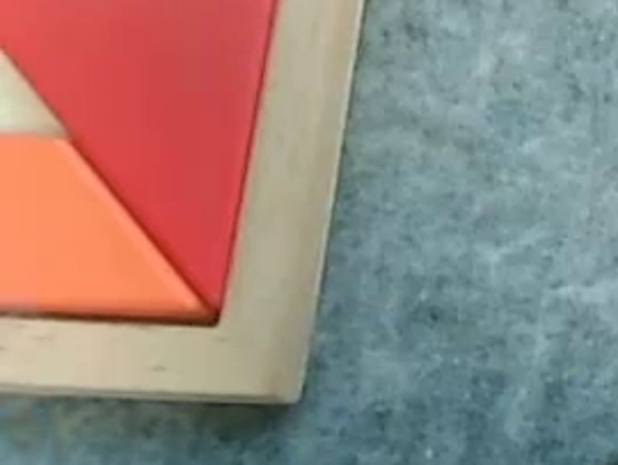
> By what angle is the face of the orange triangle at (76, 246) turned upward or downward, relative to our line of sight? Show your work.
Normal (right, down, forward): (-0.35, -0.30, -0.89)
Result: Up by 19°
